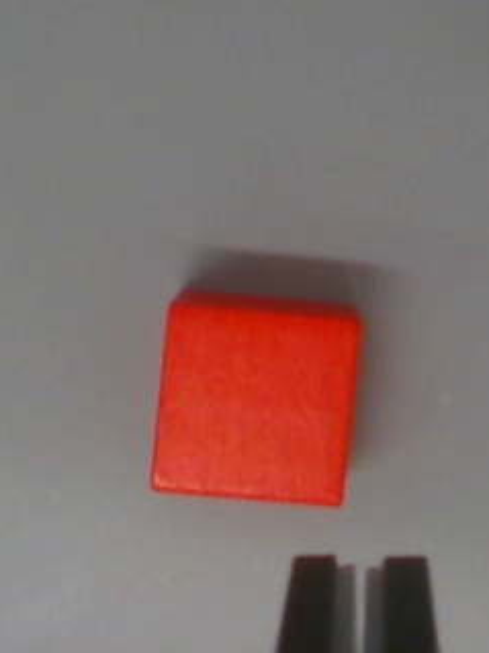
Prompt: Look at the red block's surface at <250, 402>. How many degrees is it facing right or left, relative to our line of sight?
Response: 2 deg left

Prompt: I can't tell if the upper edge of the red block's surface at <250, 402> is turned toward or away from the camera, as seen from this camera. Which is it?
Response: toward

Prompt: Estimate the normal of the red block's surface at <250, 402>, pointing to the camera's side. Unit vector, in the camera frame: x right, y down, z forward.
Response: (-0.05, 0.15, -0.99)

